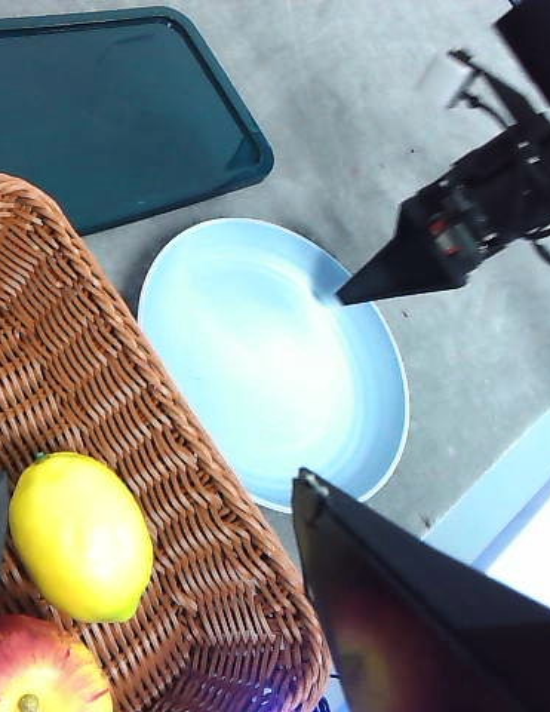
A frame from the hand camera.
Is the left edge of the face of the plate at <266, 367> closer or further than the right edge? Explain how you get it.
Normal (right, down, forward): x=0.56, y=-0.38, z=-0.74
Result: Closer.
